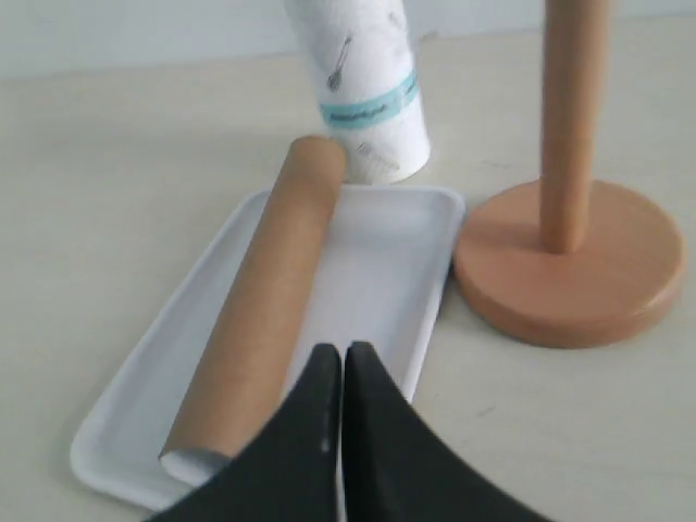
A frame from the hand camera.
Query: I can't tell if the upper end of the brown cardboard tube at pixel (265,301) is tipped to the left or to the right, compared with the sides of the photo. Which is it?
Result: to the right
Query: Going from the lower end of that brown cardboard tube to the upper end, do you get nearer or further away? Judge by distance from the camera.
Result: further away
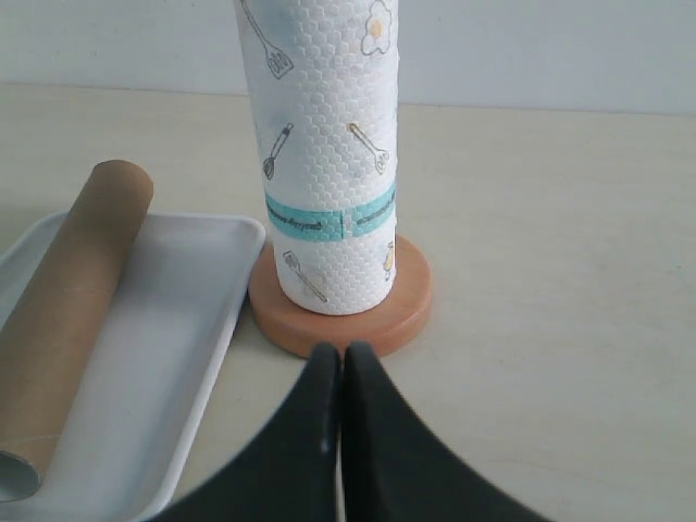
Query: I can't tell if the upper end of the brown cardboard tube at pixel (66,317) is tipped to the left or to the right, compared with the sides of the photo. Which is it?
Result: to the right
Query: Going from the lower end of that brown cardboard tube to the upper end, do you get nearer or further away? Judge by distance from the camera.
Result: further away
